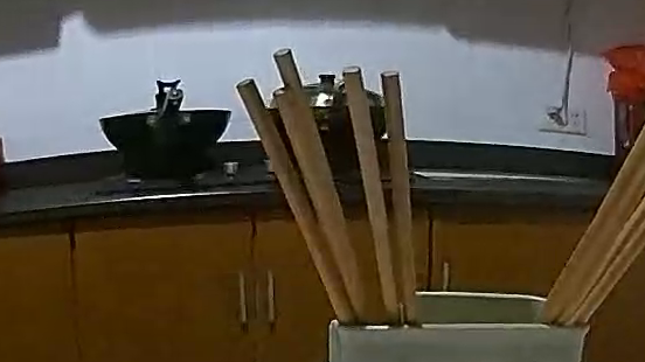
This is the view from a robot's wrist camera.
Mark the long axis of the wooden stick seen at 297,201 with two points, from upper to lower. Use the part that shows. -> 245,80 and 346,324
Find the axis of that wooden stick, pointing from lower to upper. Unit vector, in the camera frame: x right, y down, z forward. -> [-0.32, -0.87, -0.38]
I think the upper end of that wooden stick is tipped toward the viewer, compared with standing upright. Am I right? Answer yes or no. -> Yes.
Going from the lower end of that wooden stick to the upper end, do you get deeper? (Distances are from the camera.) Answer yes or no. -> No.
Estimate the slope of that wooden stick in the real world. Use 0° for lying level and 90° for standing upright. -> 62°.
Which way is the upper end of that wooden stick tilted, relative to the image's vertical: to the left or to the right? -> Left.
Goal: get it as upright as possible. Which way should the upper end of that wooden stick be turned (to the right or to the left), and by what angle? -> Turn it right by 20°.
